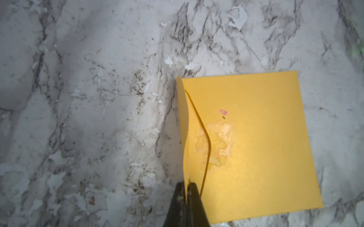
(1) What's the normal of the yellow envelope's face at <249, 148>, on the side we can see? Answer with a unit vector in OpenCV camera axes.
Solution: [0.09, -0.16, -0.98]
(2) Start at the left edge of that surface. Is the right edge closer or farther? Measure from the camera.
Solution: farther
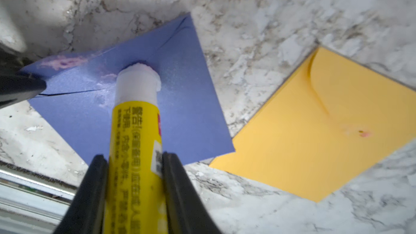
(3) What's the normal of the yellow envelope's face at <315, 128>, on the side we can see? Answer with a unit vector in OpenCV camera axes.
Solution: [0.25, 0.72, -0.65]
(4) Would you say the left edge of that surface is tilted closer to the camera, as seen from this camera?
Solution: yes
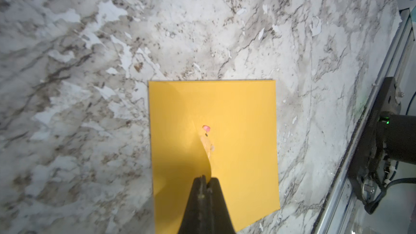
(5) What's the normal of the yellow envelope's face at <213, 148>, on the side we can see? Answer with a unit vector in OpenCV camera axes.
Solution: [0.51, 0.13, -0.85]
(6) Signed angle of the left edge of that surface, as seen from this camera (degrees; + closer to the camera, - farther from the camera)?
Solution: 34
